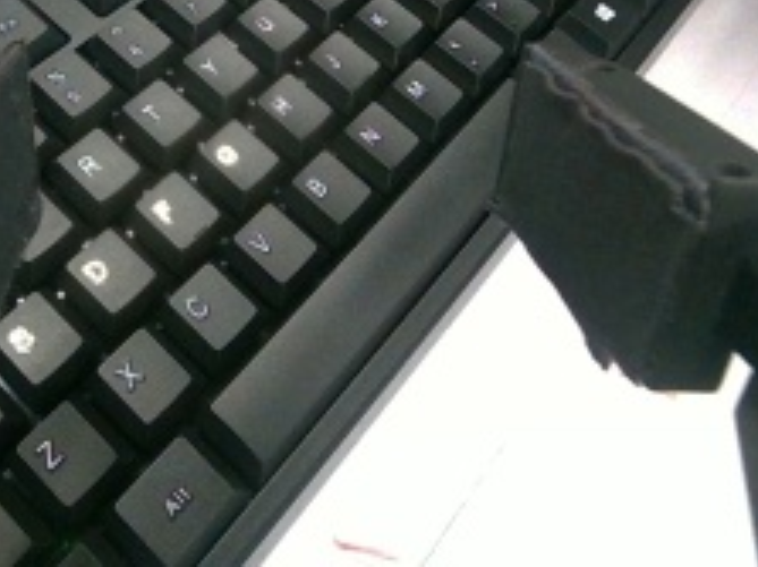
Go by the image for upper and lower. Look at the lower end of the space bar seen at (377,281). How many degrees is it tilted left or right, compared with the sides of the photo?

40 deg left.

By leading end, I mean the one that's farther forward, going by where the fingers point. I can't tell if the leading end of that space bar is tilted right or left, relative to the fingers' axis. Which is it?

Right.

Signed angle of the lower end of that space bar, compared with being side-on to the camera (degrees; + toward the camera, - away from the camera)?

29

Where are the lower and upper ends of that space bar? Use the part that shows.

(227,462) and (527,99)

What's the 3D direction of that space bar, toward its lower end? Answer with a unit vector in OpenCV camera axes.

x=-0.57, y=0.69, z=-0.45

